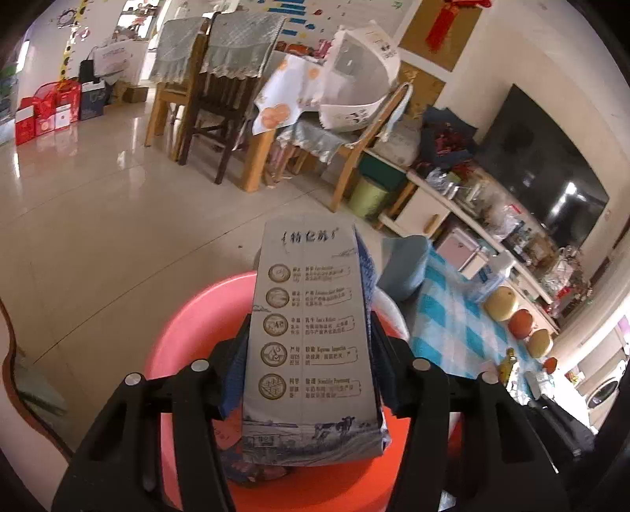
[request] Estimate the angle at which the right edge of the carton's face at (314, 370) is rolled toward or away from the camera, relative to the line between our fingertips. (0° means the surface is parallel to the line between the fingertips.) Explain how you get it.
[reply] Normal (right, down, forward): [-0.11, -0.63, -0.77]
Line between the fingertips: [1.00, 0.01, 0.03]
Result: 8 degrees toward.
